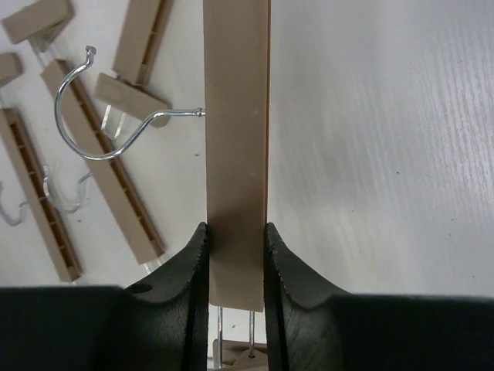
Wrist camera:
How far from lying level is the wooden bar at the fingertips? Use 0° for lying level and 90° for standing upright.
0°
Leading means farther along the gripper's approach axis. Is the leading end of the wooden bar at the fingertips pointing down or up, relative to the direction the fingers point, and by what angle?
56° up
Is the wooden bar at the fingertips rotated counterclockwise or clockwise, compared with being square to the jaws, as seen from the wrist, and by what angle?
0°
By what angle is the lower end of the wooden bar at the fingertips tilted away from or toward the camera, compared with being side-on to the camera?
14° away
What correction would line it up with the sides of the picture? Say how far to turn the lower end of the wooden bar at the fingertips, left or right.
0°
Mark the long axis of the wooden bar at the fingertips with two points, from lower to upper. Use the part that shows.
(x=236, y=311) and (x=237, y=0)
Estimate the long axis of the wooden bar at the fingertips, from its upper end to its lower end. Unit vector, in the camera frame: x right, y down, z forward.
(-0.01, 0.96, 0.27)
